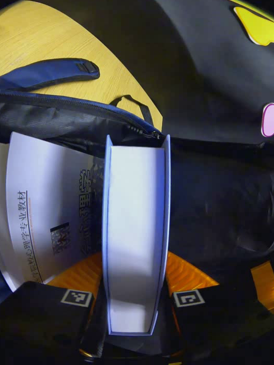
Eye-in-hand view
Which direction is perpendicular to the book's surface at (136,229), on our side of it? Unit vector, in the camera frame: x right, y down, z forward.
[-0.01, -0.12, -0.99]

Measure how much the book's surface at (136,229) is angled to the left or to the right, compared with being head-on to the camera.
1° to the left.

